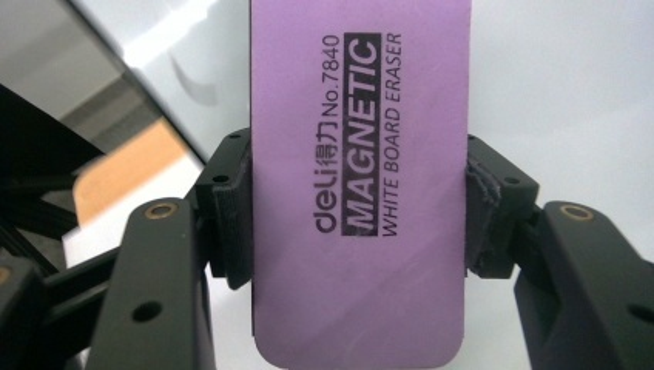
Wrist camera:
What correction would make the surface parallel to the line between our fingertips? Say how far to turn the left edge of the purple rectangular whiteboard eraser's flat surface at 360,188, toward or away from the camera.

0°

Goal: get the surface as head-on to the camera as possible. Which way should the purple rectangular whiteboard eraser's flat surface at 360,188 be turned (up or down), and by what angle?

turn it up by 3°

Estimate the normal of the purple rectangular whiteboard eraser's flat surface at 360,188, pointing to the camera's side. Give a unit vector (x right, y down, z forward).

(0.00, 0.04, -1.00)

